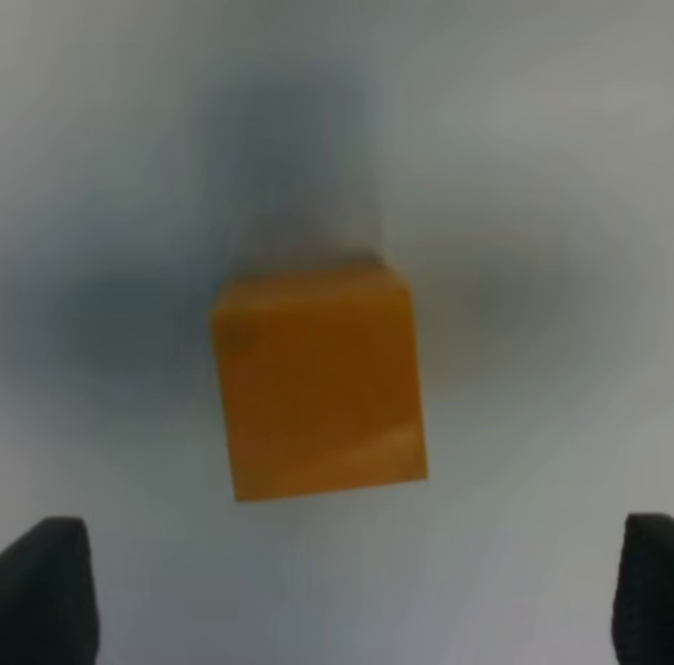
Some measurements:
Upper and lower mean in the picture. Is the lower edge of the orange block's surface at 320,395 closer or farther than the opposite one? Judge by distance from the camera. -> Farther.
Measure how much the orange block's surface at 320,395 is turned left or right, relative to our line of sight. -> Right by 2°.
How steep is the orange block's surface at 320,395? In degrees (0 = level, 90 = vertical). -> 0°.
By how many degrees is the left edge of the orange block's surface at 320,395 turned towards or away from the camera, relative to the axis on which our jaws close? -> Towards by 3°.
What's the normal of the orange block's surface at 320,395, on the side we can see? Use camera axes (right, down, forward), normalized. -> (0.05, 0.19, -0.98)
